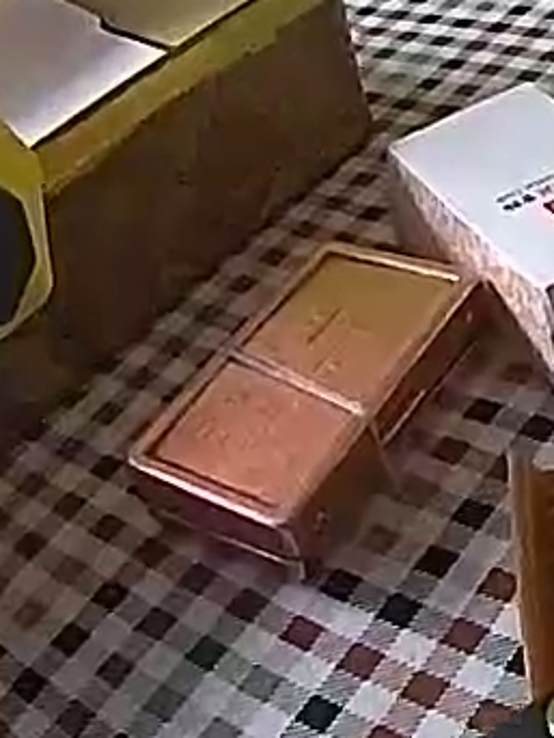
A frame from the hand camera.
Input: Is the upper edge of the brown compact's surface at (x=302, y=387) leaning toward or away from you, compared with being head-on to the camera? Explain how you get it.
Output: Normal (right, down, forward): (-0.29, -0.74, -0.61)
Result: away from me
